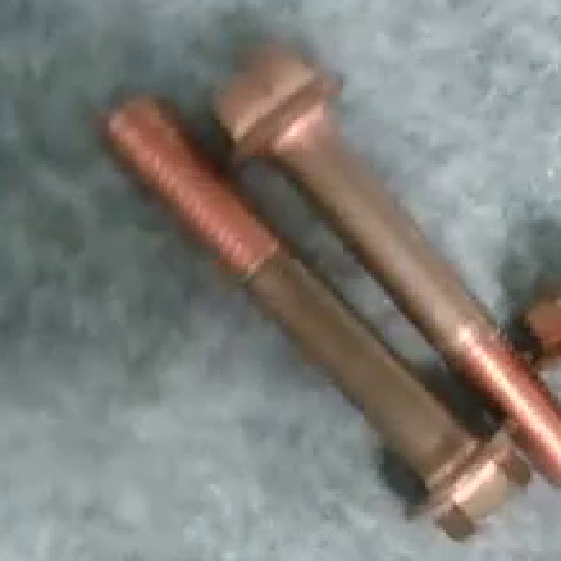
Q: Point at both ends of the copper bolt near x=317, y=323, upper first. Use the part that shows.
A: x=113, y=110 and x=497, y=510
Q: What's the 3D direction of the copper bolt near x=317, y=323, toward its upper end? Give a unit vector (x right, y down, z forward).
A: x=-0.68, y=-0.73, z=0.09
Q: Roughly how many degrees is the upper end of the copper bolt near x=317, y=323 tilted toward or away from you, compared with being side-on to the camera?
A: 3 degrees away
